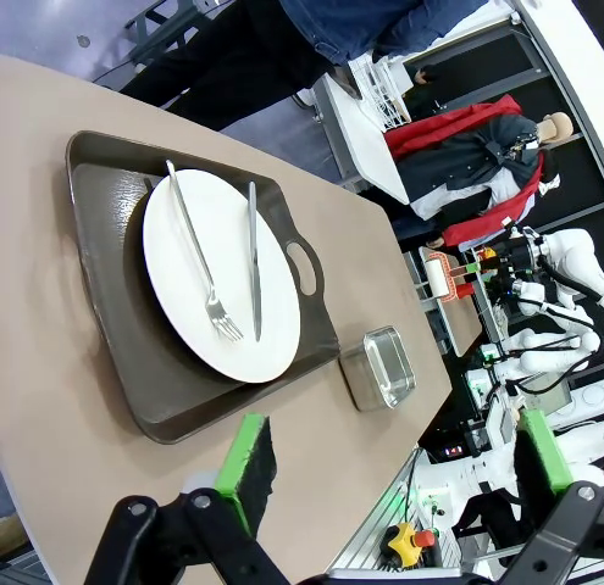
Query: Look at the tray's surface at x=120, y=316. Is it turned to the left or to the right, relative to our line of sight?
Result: right
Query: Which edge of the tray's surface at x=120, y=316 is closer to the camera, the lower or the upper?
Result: lower
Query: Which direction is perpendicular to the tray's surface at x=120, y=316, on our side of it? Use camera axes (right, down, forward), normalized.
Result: x=0.77, y=-0.34, z=-0.54
